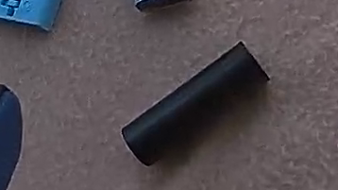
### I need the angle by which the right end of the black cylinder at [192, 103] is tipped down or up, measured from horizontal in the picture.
38 degrees up

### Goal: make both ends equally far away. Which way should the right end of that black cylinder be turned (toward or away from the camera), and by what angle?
turn it 7 degrees away from the camera

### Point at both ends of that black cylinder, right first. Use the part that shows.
[253, 54] and [130, 151]

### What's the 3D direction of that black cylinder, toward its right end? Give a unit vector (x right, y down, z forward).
x=0.78, y=-0.62, z=-0.13

